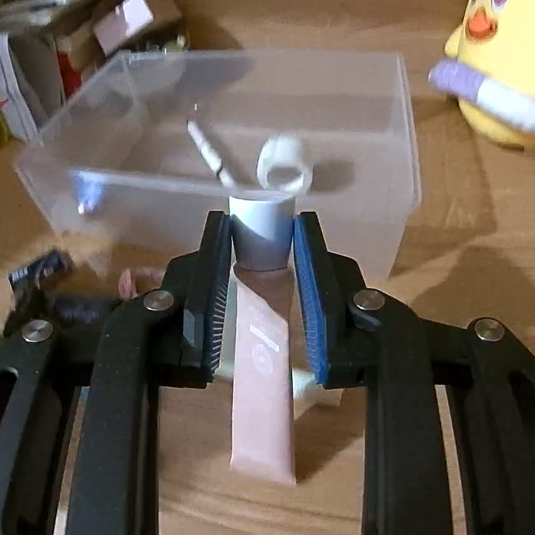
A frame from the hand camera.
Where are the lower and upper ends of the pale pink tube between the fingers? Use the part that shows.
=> (269, 486) and (259, 264)
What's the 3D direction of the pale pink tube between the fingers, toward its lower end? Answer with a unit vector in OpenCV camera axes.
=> [0.05, 0.92, -0.40]
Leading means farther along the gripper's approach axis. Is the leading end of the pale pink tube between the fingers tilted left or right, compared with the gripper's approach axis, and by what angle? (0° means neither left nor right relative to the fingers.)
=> 2° left
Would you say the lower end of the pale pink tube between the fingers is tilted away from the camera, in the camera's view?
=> no
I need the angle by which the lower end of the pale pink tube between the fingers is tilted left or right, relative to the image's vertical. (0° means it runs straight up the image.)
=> 2° right
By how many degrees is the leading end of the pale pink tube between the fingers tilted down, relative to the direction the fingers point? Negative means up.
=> -32
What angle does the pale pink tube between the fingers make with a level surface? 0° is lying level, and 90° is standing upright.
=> 11°
